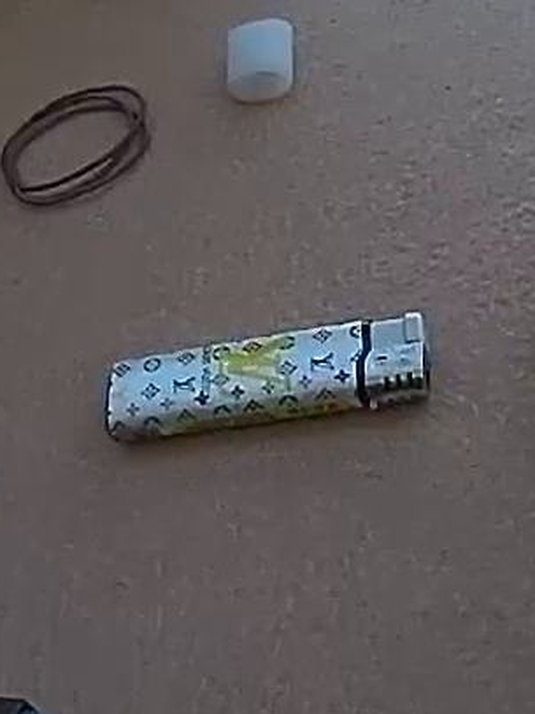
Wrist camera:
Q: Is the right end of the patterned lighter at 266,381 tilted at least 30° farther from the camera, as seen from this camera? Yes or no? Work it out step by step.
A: Ends: right 432,355; left 101,408
Axis, left to right (right, down, forward): (0.96, -0.16, -0.22)
Result: no
